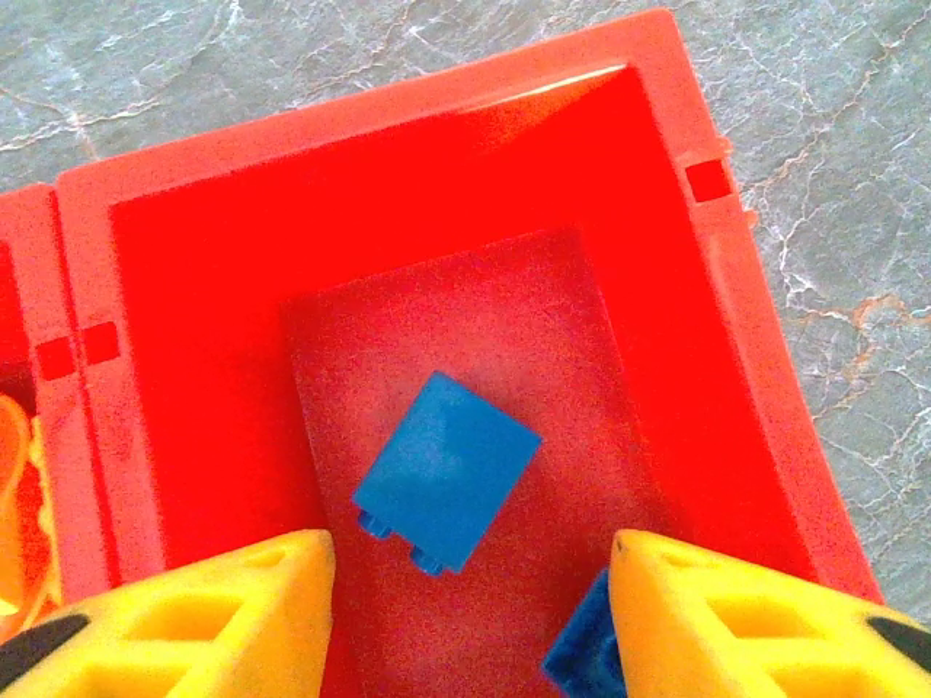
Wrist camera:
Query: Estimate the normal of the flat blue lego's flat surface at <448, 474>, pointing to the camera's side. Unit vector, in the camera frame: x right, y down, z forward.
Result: x=-0.03, y=-0.17, z=-0.99
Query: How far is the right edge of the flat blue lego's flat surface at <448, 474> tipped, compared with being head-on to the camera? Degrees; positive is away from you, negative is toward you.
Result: -3
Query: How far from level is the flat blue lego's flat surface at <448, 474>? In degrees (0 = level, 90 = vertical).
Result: 3 deg
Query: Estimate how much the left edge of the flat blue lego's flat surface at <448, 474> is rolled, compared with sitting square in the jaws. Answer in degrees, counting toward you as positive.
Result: -1
